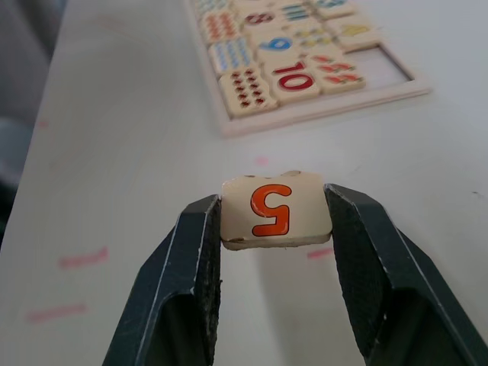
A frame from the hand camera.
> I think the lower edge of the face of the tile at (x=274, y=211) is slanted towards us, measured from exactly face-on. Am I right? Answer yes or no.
Yes.
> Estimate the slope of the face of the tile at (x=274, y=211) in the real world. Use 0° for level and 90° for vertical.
3°.
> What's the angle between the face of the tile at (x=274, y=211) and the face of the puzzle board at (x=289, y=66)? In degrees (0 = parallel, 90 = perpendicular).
4°.
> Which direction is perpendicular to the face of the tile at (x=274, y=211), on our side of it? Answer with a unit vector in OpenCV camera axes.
x=-0.10, y=-0.49, z=-0.86
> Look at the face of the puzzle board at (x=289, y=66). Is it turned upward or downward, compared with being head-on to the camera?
Up.
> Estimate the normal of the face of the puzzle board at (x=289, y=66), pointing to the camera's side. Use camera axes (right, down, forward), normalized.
x=-0.06, y=-0.54, z=-0.84
